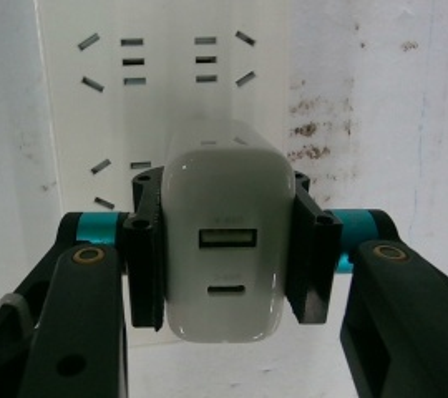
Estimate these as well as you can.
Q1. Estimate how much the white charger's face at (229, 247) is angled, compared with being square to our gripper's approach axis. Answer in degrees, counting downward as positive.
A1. 0

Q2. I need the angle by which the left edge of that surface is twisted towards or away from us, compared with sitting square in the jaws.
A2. 0°

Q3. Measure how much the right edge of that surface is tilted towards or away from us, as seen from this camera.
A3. Away by 8°

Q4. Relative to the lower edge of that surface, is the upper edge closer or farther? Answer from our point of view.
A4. Closer

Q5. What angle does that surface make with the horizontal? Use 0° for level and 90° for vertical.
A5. 8°

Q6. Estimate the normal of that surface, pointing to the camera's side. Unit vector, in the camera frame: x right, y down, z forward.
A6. (0.12, 0.29, -0.95)

